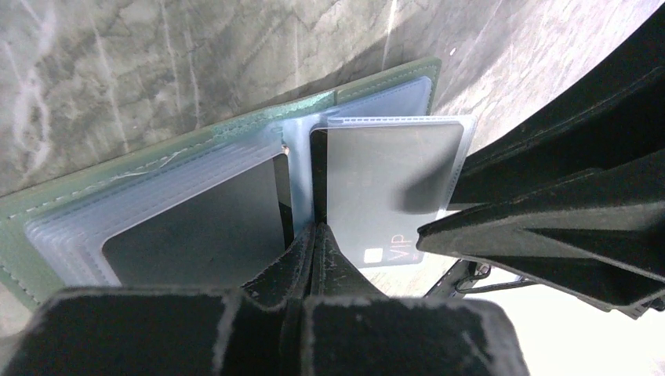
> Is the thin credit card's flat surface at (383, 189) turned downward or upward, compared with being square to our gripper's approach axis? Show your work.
Normal (right, down, forward): [0.08, 0.65, -0.76]
Fingers: [0.01, -0.77, 0.64]
Result: Up.
